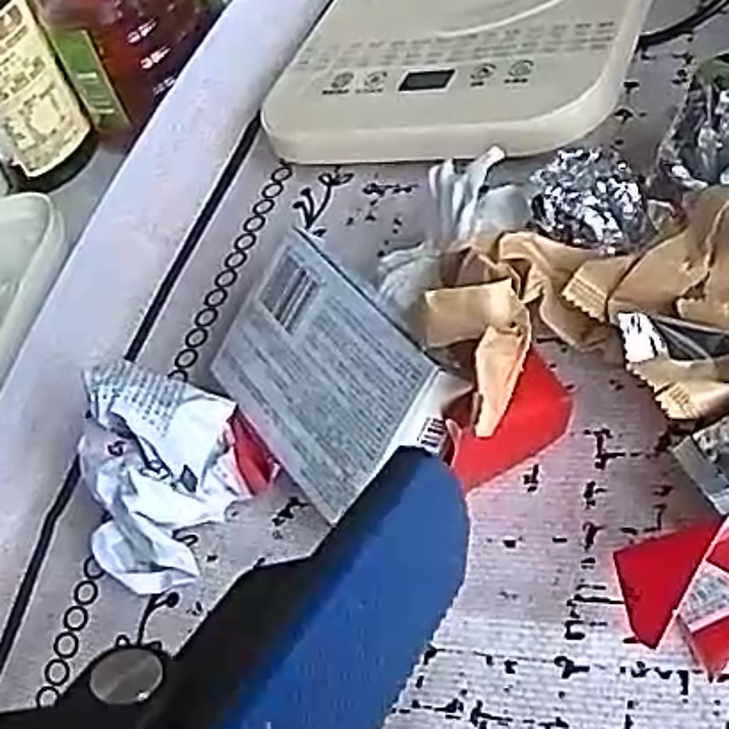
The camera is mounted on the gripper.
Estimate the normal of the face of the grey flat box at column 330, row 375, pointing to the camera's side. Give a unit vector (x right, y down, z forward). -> (-0.72, -0.26, -0.65)
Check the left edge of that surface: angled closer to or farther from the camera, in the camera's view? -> farther
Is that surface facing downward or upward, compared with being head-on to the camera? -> up
